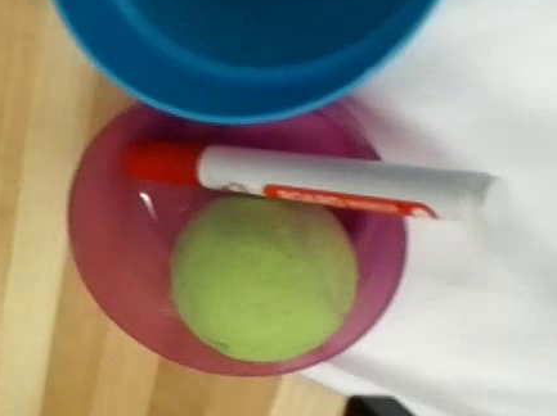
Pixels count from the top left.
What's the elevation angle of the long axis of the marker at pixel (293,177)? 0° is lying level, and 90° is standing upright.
24 deg
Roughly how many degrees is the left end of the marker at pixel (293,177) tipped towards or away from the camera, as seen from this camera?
32 deg away
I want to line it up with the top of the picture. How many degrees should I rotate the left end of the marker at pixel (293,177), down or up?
turn it 7 deg down
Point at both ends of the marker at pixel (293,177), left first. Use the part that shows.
(121,156) and (489,202)
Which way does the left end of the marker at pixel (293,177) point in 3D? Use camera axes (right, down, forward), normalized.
(-0.83, -0.16, 0.53)
